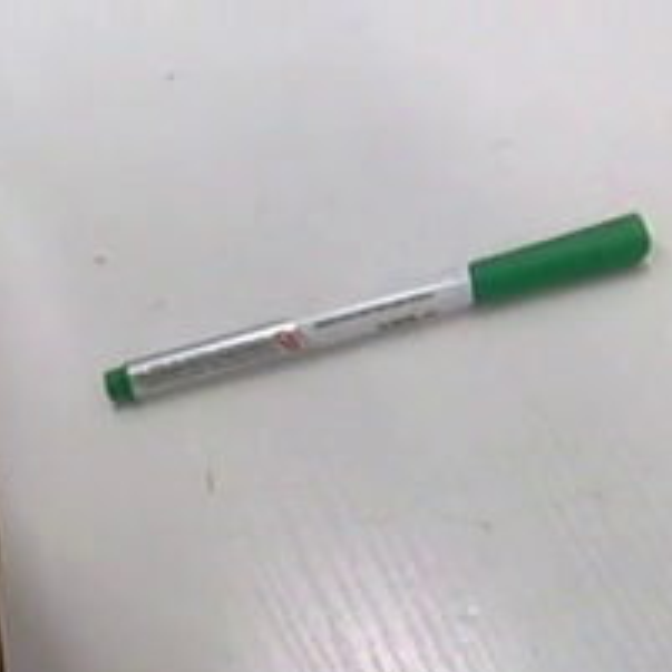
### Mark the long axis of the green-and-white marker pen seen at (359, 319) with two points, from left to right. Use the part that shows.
(106, 391) and (650, 237)

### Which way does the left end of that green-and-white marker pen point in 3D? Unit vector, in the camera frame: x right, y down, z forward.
(-0.97, 0.23, 0.05)

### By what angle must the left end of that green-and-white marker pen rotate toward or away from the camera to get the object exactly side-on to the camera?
Turn it 2° toward the camera

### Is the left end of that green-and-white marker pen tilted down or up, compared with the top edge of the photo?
Down

